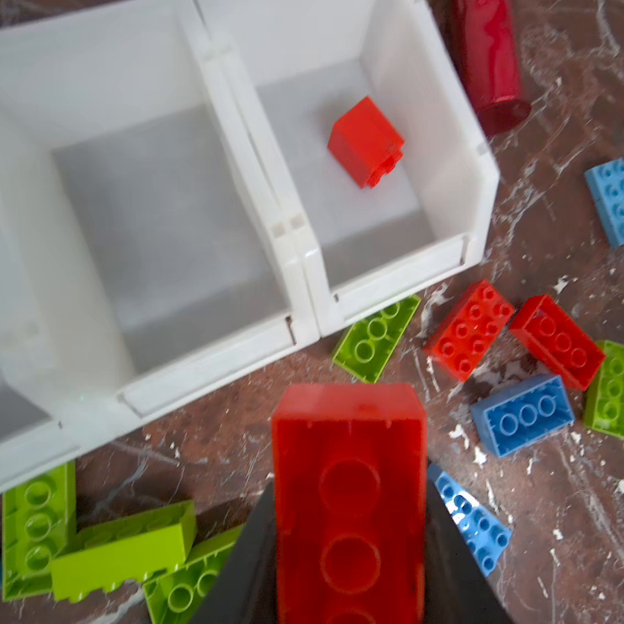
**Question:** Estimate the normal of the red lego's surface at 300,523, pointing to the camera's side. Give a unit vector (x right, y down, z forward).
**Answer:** [-0.13, 0.12, -0.98]

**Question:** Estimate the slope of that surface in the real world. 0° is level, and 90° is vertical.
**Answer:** 16°.

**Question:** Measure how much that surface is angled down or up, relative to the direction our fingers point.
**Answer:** 23° up.

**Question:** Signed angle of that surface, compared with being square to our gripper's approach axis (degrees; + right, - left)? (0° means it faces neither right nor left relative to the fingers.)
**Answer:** -2

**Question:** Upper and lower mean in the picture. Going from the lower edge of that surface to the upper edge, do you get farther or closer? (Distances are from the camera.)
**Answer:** Closer.

